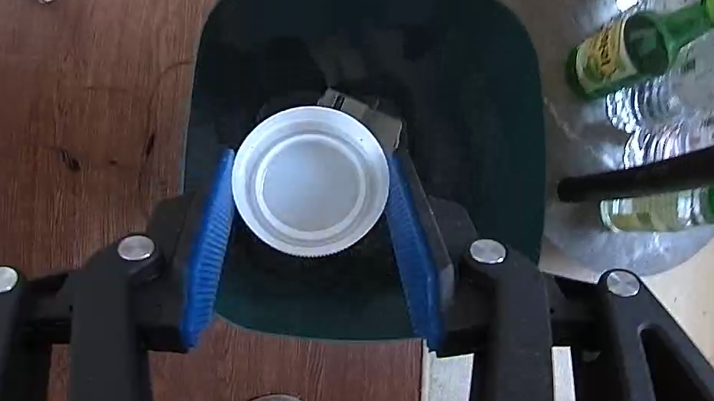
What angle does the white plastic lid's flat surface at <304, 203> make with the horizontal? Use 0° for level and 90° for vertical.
21°

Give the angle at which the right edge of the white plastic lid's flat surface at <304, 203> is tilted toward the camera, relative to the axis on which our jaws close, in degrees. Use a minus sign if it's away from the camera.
-5

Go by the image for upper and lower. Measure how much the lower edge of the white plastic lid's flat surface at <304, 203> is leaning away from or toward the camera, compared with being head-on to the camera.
toward the camera by 18°

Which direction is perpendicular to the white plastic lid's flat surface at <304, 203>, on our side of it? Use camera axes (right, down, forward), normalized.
[0.19, -0.32, -0.93]

